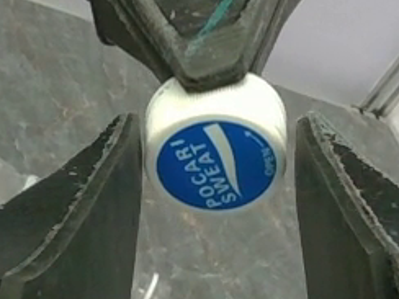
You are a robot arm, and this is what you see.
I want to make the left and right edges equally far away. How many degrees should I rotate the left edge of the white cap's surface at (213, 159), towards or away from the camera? Turn it towards the camera by 2 degrees
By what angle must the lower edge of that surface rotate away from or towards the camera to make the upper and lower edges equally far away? Turn it towards the camera by 36 degrees
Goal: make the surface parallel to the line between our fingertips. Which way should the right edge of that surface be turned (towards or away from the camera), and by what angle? 0 degrees
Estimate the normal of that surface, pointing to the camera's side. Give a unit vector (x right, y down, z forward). (-0.04, 0.58, -0.82)
